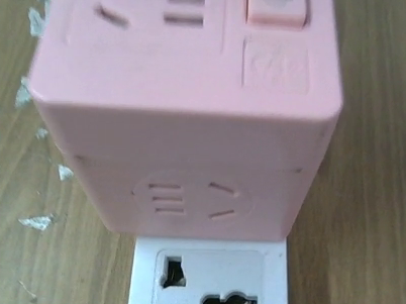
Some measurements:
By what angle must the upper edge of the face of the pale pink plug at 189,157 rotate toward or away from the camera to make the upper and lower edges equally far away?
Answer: turn it away from the camera by 54 degrees
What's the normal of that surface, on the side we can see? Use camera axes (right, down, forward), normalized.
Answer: x=-0.07, y=0.80, z=-0.60
